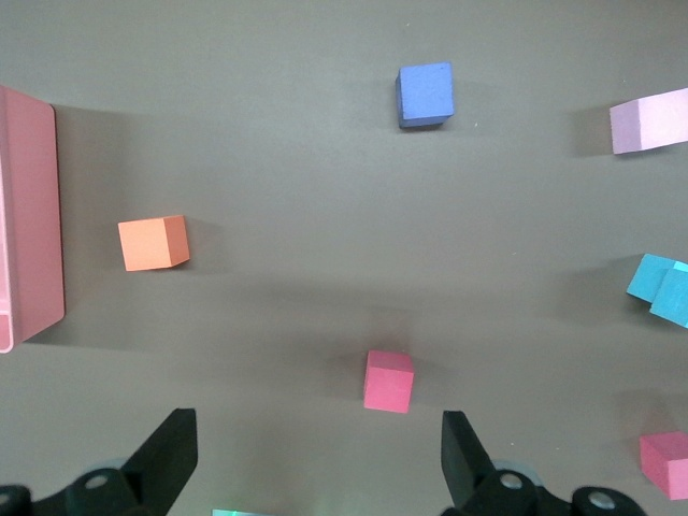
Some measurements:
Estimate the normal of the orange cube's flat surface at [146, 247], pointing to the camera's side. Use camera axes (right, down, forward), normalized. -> (-0.03, 0.15, -0.99)
